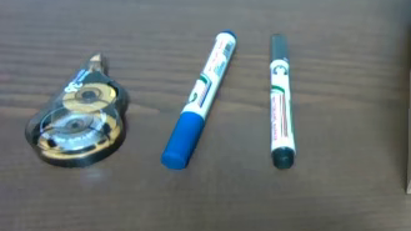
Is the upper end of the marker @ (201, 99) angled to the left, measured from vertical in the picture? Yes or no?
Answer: No
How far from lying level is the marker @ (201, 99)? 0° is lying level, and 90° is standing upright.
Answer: 1°
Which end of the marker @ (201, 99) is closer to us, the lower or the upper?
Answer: Lower
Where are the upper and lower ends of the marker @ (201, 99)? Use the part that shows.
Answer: (230, 31) and (171, 168)
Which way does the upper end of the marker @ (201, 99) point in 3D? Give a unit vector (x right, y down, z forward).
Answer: (0.26, -0.71, 0.65)
